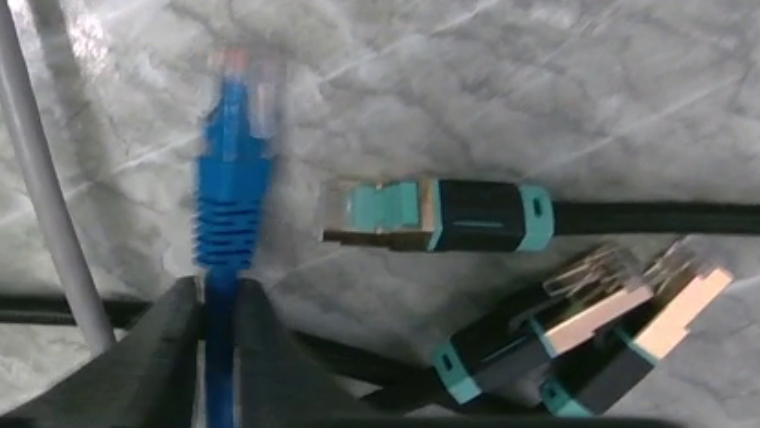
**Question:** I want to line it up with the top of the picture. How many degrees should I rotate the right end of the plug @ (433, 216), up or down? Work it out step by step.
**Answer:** Ends: right (554, 220); left (321, 213)
Result: turn it 2 degrees up

